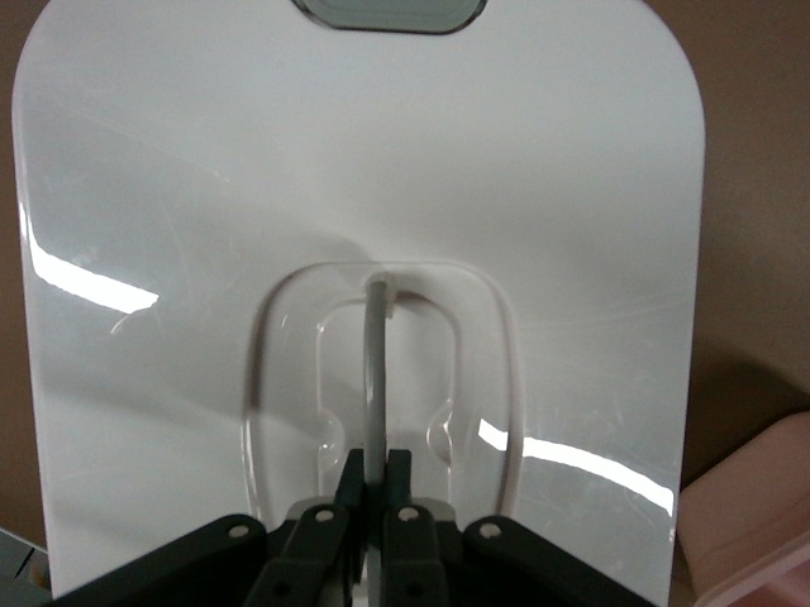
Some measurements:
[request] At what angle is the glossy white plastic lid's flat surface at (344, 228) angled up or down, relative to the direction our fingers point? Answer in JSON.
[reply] {"direction": "down", "degrees": 4}
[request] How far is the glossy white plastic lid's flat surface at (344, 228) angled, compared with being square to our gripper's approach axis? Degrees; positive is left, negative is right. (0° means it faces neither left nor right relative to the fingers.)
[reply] -4
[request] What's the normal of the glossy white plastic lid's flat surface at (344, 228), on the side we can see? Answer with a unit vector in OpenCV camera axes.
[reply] [0.06, 0.15, -0.99]
